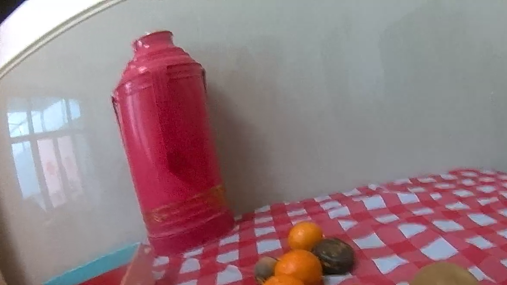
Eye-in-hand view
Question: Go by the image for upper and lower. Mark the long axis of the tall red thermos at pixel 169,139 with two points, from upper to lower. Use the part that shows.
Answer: 156,31 and 194,247

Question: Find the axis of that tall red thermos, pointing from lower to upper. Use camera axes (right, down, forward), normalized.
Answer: [-0.17, -0.98, -0.06]

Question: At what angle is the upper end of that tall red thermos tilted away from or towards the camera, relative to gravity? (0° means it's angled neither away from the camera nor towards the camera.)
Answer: towards by 2°

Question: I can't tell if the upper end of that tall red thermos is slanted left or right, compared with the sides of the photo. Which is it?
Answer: left

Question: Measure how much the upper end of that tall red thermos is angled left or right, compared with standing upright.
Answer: right by 2°

